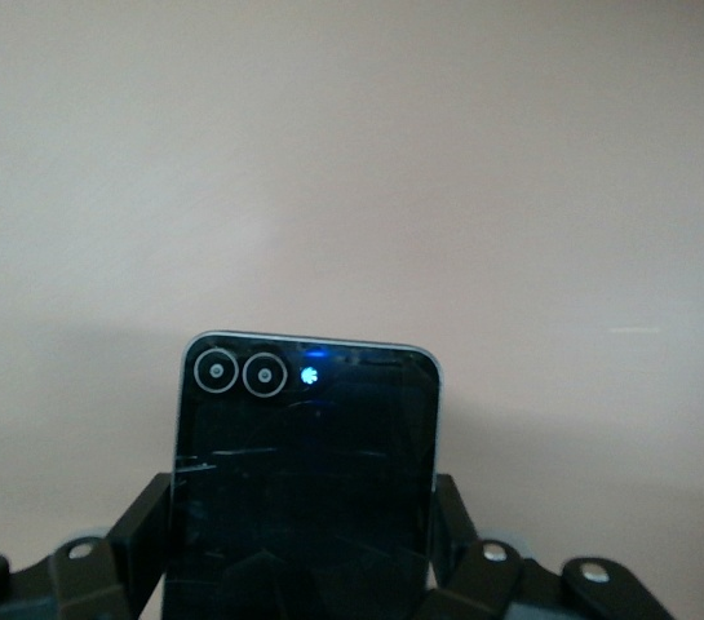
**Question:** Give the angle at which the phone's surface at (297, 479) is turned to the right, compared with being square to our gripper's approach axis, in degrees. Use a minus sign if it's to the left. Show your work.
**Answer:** Normal (right, down, forward): [0.05, -0.04, -1.00]
Fingers: [-0.03, -0.11, 0.99]
Result: 1

